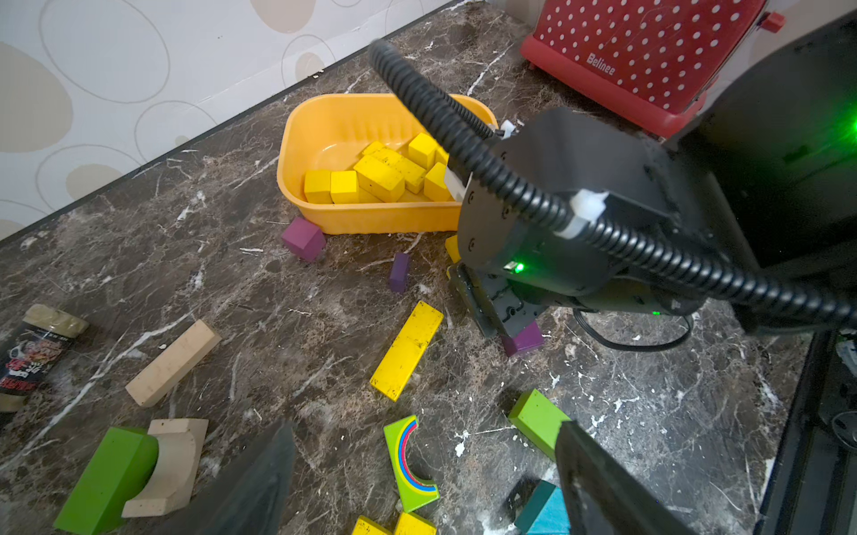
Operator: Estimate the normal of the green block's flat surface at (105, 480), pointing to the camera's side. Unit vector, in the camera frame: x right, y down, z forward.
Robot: (0.07, -0.45, -0.89)
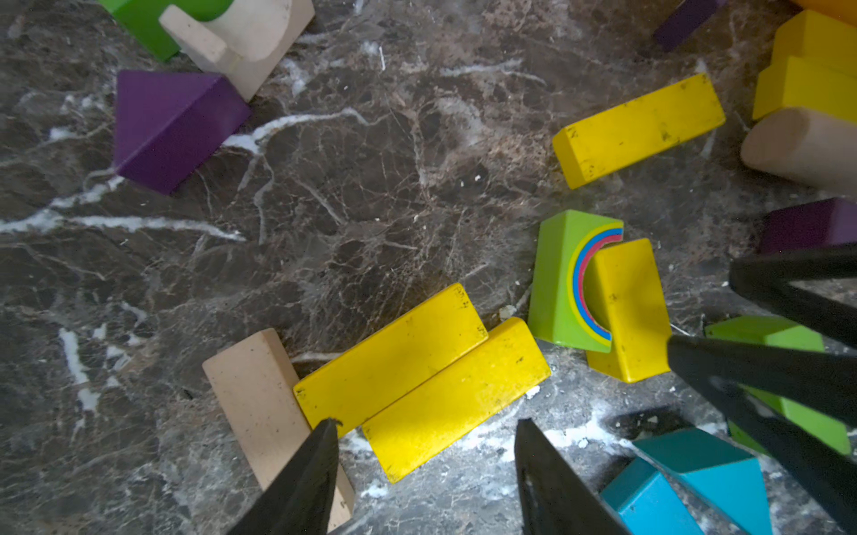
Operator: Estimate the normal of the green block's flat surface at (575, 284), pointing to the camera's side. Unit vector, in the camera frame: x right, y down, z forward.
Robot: (0.11, -0.06, -0.99)
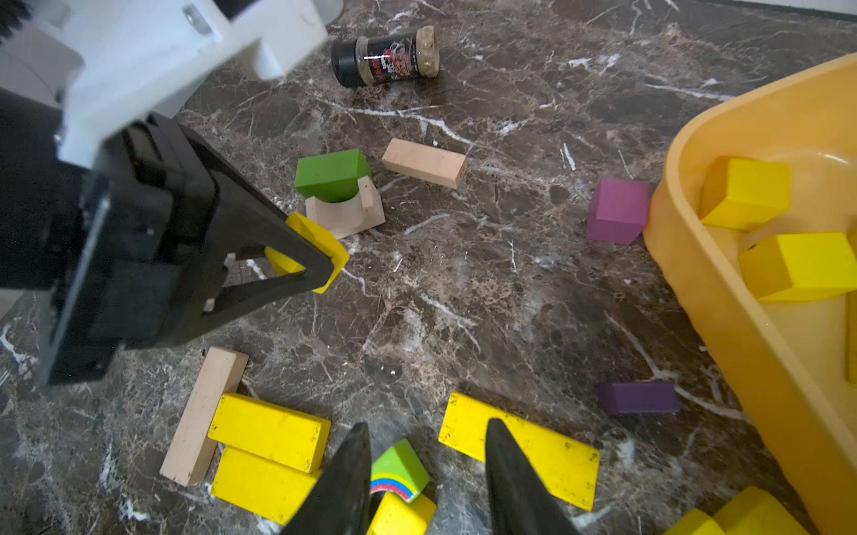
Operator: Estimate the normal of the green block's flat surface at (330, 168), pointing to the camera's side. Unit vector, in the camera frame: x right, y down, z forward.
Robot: (-0.21, -0.34, -0.92)
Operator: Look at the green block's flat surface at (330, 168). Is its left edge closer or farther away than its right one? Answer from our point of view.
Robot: Farther away
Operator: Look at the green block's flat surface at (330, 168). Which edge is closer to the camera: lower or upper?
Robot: Lower
